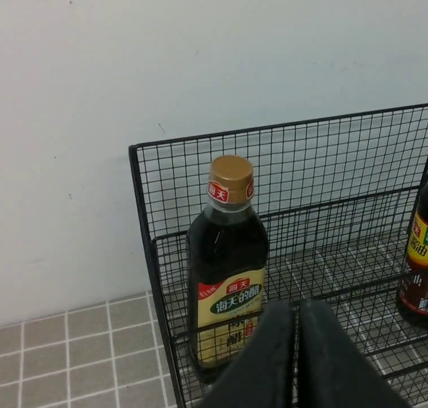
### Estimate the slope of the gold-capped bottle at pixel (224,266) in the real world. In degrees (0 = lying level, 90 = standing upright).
86 deg

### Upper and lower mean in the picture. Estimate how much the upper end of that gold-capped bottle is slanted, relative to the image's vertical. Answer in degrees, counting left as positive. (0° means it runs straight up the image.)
-5

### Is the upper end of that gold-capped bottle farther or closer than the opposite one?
Closer

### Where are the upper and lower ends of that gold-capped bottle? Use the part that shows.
(234,155) and (213,383)

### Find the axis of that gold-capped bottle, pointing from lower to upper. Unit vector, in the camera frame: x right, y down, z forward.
[0.05, -0.81, -0.58]

